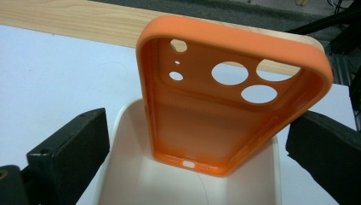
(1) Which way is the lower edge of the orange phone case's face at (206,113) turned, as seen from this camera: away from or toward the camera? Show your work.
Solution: Normal (right, down, forward): x=-0.22, y=0.78, z=-0.59
Result: away
